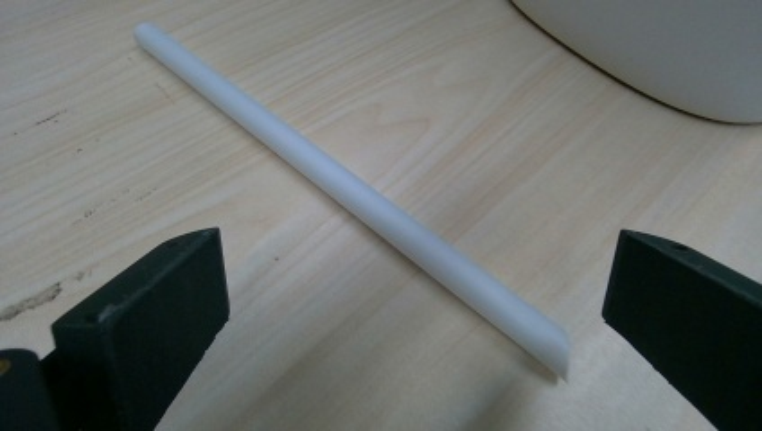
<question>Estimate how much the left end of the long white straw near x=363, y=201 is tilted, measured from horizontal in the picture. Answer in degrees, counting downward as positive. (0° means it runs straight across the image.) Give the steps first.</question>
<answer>Ends: left x=136, y=26; right x=574, y=364
Result: -38</answer>
